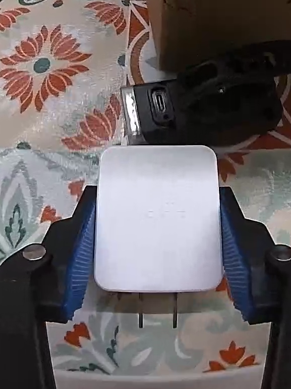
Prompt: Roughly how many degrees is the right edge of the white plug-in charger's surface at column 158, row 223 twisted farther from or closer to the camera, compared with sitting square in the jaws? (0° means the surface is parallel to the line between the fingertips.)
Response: 0°.

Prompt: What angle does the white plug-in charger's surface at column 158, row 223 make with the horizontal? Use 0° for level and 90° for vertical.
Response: 2°.

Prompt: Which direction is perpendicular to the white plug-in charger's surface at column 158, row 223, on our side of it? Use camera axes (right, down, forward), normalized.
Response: x=-0.02, y=-0.19, z=-0.98

